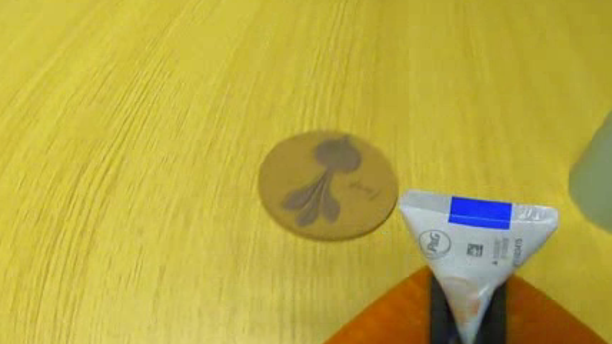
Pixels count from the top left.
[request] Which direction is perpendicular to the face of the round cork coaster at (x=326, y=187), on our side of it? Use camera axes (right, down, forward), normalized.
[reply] [0.00, -0.56, -0.83]
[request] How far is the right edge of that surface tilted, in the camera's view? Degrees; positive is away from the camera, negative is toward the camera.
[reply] 2
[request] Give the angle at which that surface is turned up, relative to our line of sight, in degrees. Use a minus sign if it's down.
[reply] 32
